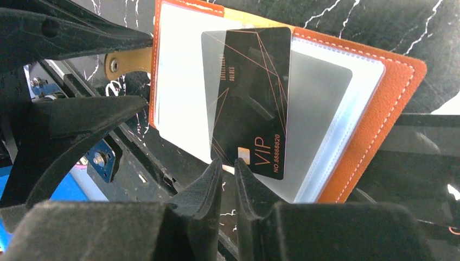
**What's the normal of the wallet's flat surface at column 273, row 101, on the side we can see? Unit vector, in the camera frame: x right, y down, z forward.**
x=-0.51, y=0.33, z=-0.79

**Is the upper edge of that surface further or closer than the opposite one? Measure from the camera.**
closer

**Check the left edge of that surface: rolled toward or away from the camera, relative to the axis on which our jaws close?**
away

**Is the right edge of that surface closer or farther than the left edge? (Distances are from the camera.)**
closer

